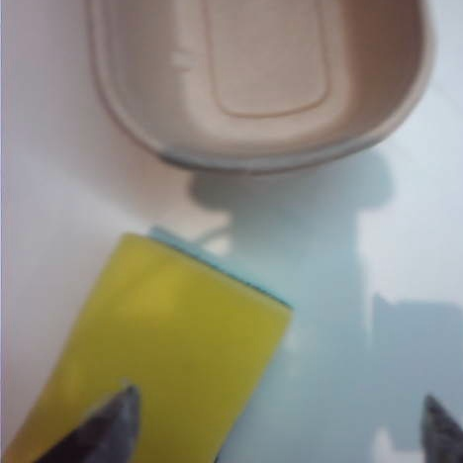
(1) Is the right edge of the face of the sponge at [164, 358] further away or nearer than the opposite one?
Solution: Nearer
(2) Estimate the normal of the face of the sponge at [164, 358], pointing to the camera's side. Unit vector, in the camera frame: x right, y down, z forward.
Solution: (-0.12, -0.08, -0.99)
